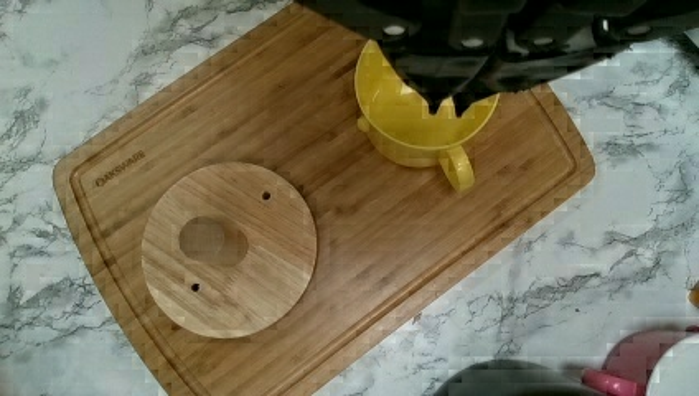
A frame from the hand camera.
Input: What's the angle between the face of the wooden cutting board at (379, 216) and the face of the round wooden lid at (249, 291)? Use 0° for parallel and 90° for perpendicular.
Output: 1 deg.
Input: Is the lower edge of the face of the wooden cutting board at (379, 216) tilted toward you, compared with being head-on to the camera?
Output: Yep.
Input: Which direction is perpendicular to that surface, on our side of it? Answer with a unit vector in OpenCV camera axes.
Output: [-0.04, -0.19, -0.98]
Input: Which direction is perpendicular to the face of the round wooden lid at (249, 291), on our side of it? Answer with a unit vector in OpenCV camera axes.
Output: [-0.05, -0.20, -0.98]
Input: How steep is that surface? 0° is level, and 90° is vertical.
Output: 2 deg.
